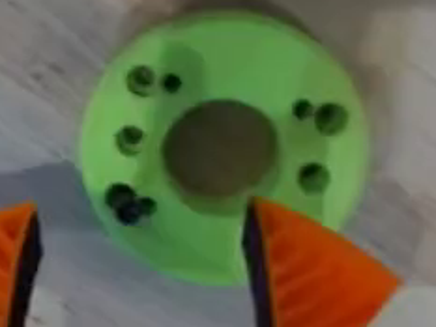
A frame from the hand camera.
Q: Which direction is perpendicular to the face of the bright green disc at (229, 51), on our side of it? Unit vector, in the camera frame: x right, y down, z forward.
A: (0.06, 0.27, -0.96)
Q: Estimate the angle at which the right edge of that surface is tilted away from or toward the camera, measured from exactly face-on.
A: Away by 4 degrees
